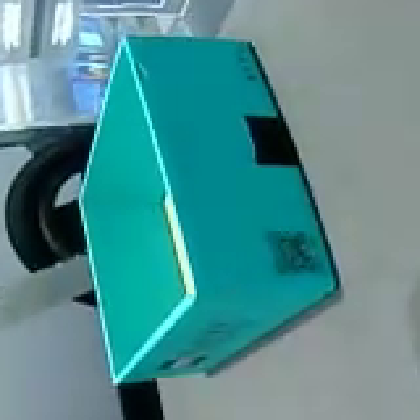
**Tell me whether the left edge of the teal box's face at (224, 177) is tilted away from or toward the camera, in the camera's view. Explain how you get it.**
Normal (right, down, forward): (0.34, -0.47, -0.81)
Result: Toward.

